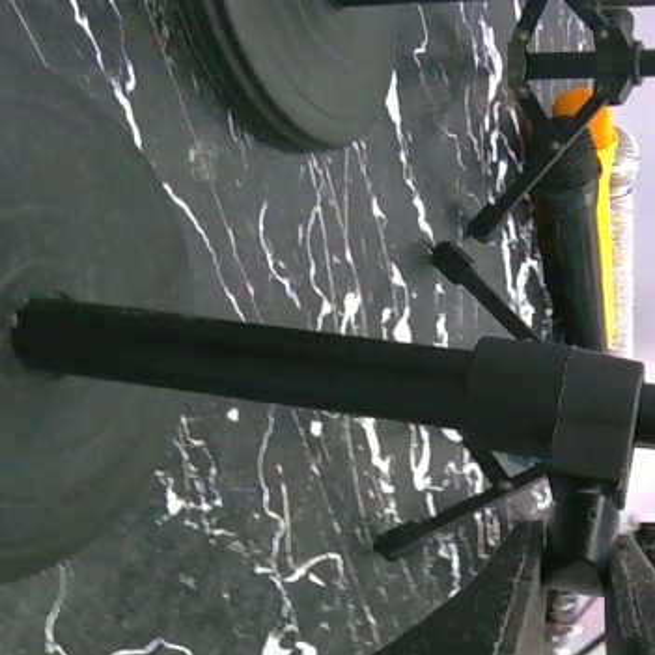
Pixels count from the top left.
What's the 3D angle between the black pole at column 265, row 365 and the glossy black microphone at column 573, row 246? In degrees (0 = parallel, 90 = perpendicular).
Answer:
89°.
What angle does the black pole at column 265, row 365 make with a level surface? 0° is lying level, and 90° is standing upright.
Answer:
85°.
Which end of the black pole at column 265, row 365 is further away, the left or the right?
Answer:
The left end.
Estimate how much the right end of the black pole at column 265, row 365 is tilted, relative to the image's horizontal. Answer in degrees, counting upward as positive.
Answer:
-8
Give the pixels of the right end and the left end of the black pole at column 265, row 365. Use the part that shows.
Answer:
column 469, row 393 and column 12, row 330
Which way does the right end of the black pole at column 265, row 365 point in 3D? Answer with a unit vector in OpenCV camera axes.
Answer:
[0.87, 0.09, -0.49]
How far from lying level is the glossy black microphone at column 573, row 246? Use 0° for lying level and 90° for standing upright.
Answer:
6°.
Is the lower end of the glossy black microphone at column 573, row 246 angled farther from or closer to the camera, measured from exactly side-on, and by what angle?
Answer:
44° farther from the camera.
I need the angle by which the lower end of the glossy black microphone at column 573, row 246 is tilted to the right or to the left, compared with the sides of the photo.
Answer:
4° to the right.
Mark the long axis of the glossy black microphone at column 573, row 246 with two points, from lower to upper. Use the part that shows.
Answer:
column 581, row 353 and column 565, row 131
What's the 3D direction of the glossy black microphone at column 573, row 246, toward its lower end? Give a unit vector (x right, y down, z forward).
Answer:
[0.31, 0.65, 0.70]
